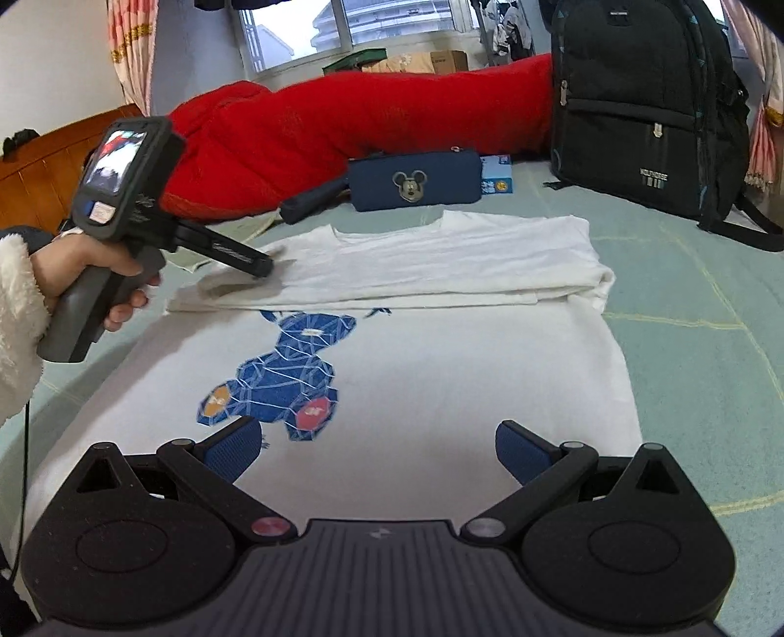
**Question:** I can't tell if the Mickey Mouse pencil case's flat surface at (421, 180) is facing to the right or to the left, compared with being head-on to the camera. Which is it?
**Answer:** To the left

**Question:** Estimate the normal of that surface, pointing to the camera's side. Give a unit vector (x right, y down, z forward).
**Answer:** (-0.27, 0.41, -0.87)

